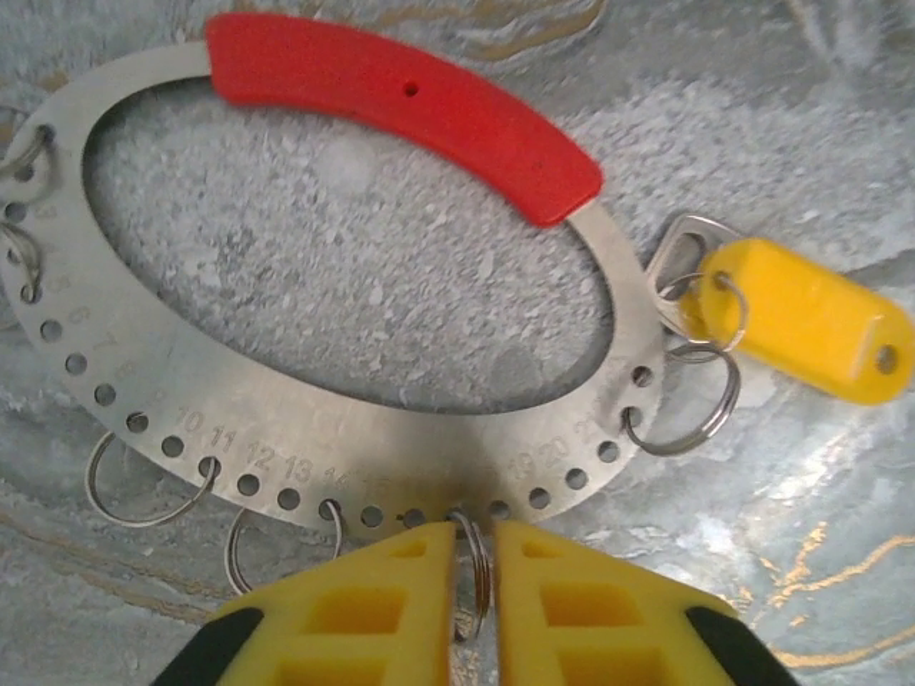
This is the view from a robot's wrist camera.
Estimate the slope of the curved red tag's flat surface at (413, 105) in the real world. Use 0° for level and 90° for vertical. 1 degree
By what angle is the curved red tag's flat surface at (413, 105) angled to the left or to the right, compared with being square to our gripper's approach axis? 1 degree right
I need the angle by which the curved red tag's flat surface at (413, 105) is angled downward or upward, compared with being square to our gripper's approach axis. 25 degrees up
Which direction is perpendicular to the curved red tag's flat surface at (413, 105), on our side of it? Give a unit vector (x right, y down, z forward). x=-0.01, y=0.01, z=-1.00
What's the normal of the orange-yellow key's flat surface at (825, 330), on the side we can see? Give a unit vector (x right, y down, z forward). x=0.06, y=0.01, z=-1.00
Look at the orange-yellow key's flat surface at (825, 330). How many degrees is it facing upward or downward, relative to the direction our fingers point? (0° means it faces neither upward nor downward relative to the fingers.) 25 degrees up
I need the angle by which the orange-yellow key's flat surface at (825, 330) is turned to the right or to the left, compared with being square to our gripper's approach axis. 6 degrees right
